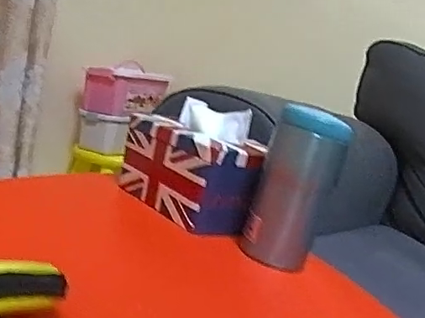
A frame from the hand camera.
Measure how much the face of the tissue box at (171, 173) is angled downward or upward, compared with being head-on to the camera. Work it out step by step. Normal (right, down, forward): (-0.79, -0.07, -0.61)
Result: up by 3°
